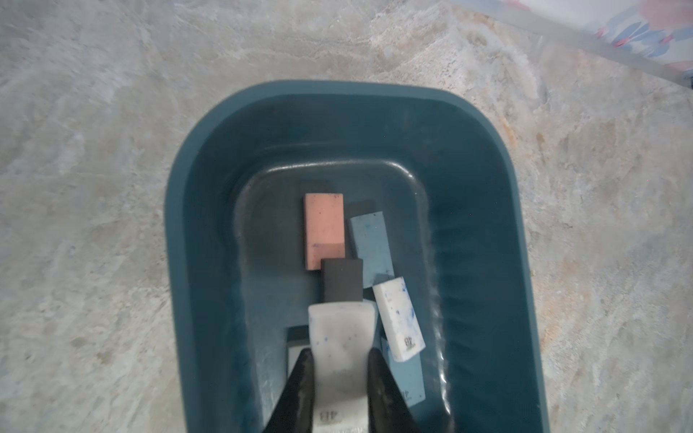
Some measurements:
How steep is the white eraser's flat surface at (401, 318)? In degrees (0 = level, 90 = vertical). 24°
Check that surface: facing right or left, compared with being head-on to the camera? Right
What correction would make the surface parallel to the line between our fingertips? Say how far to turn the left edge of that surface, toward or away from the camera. Turn it away from the camera by 33°
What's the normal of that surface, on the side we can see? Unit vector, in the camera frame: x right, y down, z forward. [0.55, -0.36, -0.75]
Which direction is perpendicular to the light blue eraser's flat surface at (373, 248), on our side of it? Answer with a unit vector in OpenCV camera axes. [0.34, -0.05, -0.94]
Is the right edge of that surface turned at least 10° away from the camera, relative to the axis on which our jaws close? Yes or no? Yes
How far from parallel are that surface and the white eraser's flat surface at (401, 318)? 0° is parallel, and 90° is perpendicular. 24°
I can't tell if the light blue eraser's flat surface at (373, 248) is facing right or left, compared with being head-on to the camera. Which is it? Right
